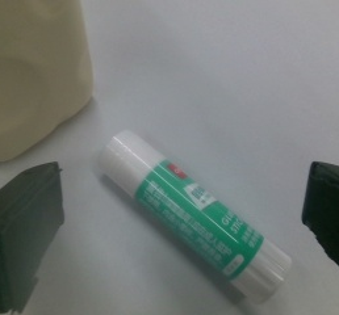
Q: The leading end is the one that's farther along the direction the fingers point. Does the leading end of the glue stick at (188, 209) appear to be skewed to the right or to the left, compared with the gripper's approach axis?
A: to the left
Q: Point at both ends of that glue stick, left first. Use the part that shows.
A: (110, 141) and (277, 287)
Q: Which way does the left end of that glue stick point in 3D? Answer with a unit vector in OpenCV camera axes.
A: x=-0.75, y=-0.63, z=0.23
